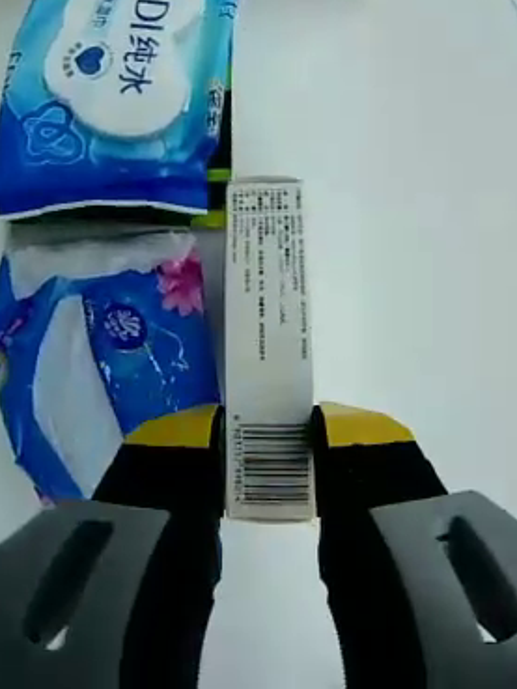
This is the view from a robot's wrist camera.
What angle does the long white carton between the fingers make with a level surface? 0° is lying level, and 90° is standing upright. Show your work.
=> Ends: lower <271, 523>; upper <266, 177>
Axis, upper to lower (right, down, forward): [0.01, 0.99, -0.14]
Up: [0.11, 0.11, -0.99]
Result: 14°.
